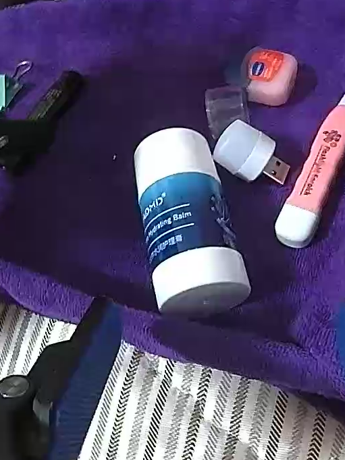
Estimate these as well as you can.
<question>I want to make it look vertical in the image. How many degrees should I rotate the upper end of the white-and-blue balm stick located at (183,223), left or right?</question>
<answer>turn it 13 degrees right</answer>
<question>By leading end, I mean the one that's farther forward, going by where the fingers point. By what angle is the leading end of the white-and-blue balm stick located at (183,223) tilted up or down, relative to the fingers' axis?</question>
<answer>43 degrees up</answer>
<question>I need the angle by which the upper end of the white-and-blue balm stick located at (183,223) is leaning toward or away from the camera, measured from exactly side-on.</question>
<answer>31 degrees away</answer>
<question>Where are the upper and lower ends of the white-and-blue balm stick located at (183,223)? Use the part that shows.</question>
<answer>(162,129) and (206,316)</answer>
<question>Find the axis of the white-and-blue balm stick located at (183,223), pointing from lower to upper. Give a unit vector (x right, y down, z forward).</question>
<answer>[-0.19, -0.85, 0.49]</answer>
